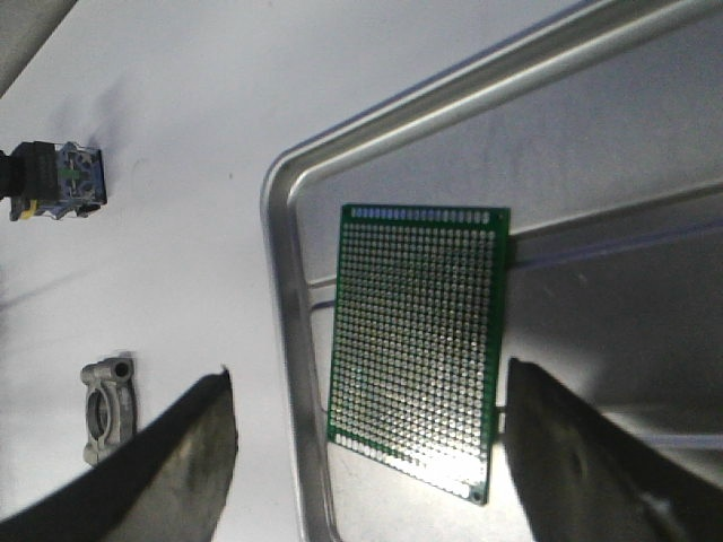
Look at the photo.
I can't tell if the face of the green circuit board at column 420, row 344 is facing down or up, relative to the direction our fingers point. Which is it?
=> up
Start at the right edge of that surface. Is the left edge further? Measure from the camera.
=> yes
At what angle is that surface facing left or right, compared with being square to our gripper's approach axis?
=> 43 degrees left
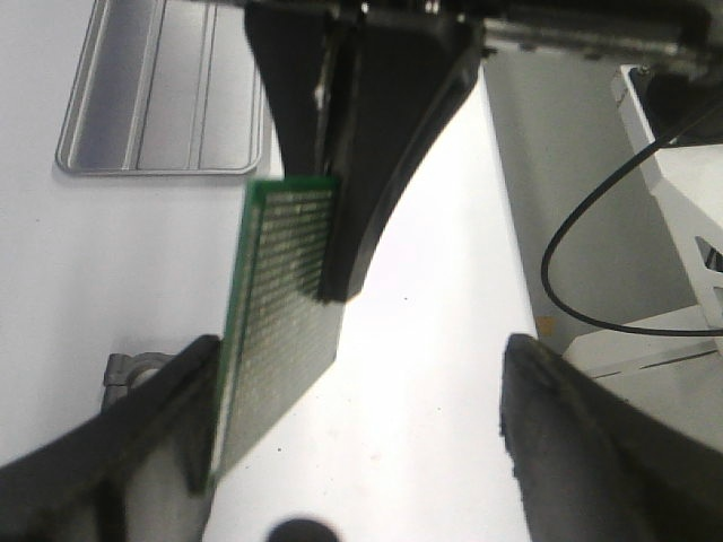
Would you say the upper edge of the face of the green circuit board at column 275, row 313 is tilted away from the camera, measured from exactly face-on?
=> no
